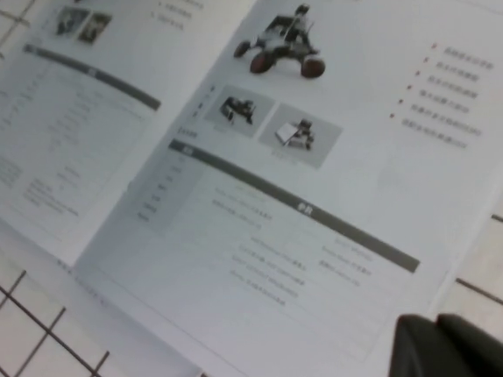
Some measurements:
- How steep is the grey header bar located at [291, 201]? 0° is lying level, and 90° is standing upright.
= 2°
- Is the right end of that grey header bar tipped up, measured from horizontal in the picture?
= no
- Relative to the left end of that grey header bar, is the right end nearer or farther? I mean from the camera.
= nearer
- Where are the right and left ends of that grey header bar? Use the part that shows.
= [417, 267] and [173, 138]
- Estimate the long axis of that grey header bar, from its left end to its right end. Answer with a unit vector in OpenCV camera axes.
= x=0.80, y=0.43, z=-0.42
